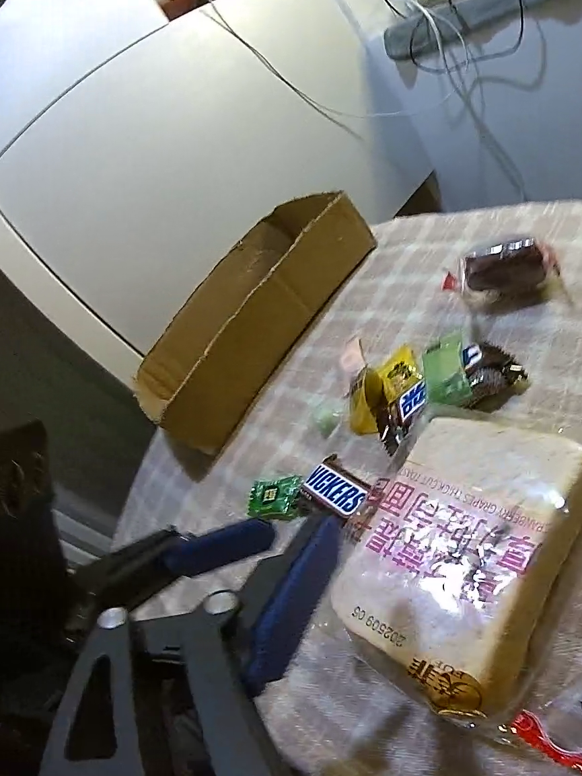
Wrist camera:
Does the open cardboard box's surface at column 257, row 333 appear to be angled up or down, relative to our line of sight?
Down

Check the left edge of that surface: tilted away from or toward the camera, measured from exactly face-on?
Toward the camera

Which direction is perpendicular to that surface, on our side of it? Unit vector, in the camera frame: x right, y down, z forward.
[0.53, 0.28, -0.80]

